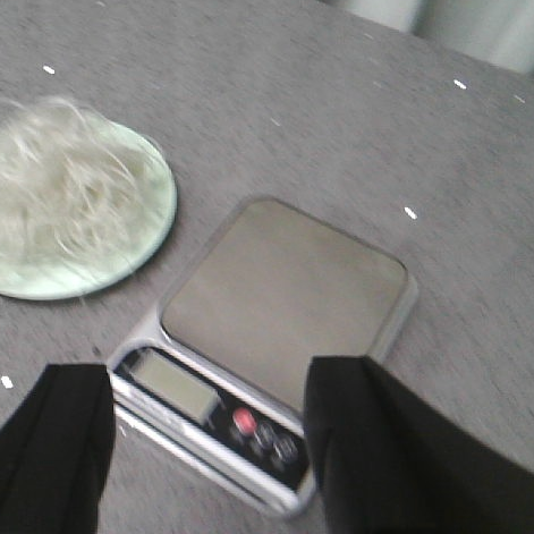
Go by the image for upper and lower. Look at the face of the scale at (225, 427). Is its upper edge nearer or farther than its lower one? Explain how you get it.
Normal (right, down, forward): (0.08, -0.44, -0.89)
Result: farther

